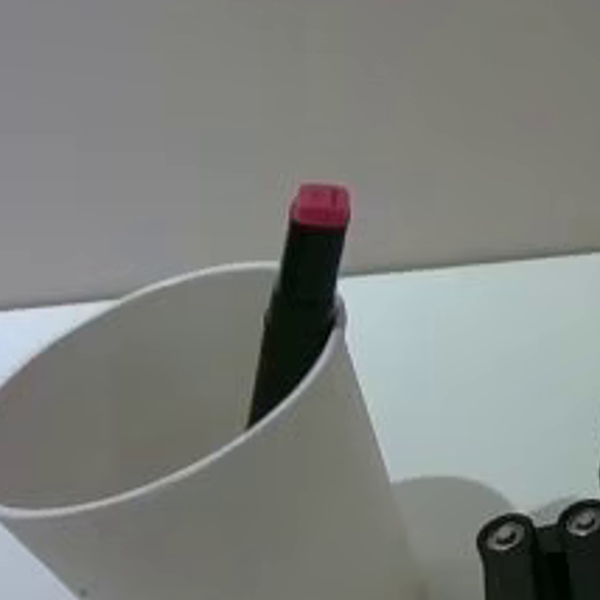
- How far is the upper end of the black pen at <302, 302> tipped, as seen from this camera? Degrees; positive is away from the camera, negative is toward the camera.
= -30
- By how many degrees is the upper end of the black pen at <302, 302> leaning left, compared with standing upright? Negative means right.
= -32
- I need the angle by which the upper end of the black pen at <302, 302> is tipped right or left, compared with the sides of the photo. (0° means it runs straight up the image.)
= right by 16°
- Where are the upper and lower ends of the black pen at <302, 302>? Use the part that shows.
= <334, 185> and <267, 426>
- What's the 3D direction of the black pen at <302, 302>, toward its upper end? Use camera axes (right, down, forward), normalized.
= (0.18, -0.85, -0.49)
